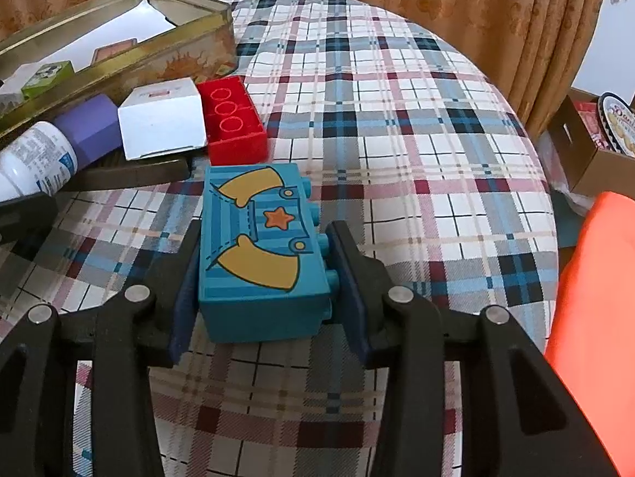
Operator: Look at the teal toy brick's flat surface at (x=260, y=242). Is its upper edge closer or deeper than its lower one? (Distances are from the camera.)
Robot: Deeper.
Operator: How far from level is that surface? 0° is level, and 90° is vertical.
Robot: 8°.
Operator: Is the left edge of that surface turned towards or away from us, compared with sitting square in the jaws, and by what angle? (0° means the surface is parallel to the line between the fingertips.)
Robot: Away by 1°.
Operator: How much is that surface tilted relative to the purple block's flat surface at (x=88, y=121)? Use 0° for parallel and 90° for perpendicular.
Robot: 9°.
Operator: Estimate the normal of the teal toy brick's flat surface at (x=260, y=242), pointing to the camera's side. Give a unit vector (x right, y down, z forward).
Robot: [0.09, -0.63, -0.77]
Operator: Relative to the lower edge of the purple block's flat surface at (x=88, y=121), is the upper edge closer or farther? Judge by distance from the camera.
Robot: Farther.
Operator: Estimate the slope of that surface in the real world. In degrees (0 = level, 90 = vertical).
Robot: 5°.
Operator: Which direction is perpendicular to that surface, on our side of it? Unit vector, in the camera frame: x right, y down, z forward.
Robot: [0.07, -0.51, -0.86]
